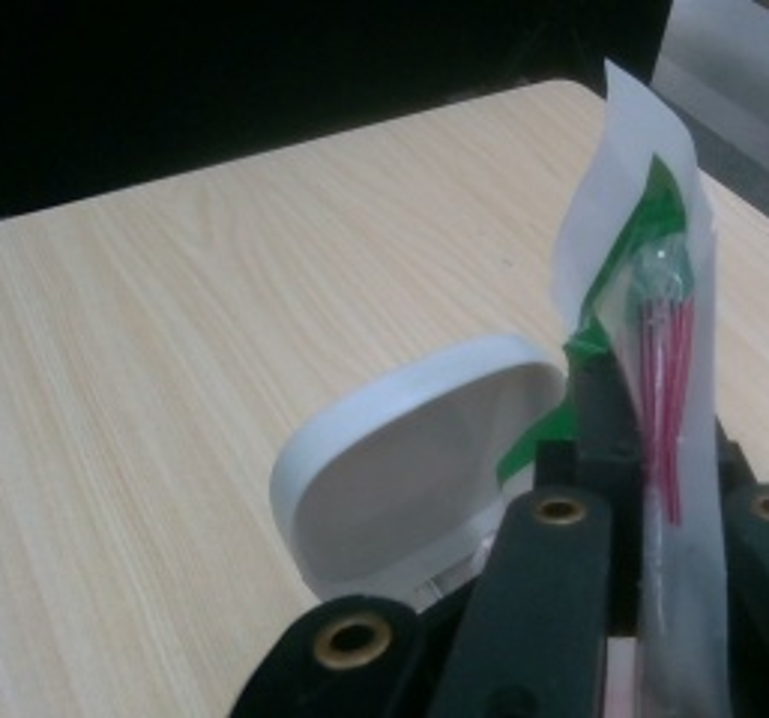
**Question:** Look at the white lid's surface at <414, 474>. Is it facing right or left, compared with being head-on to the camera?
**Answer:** Right

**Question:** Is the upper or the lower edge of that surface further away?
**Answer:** Lower

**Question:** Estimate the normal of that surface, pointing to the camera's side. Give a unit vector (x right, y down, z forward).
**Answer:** [0.48, 0.65, -0.59]

